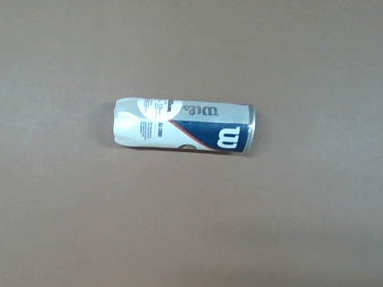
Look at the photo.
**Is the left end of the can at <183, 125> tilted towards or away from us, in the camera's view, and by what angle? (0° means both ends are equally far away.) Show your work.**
Ends: left <114, 119>; right <254, 132>
Axis, right to left (right, down, forward): x=-0.99, y=-0.10, z=-0.08
Result: 3 degrees towards

